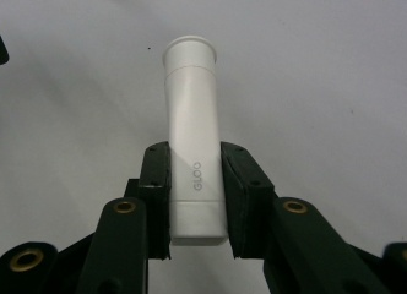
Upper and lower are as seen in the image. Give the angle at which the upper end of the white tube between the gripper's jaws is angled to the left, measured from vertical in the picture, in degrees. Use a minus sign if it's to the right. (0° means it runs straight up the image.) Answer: 4
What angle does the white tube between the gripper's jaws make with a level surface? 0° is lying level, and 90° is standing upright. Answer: 12 degrees.
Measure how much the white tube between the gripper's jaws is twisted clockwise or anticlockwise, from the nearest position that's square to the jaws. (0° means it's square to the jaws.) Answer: 3 degrees anticlockwise.
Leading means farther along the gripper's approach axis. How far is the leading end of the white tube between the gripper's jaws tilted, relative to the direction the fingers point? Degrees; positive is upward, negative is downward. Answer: 52
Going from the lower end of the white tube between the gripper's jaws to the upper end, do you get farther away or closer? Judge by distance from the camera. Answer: Farther away.
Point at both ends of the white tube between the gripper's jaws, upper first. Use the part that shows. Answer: (186,36) and (202,245)
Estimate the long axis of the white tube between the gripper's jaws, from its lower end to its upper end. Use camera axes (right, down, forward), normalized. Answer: (-0.08, -0.94, 0.34)
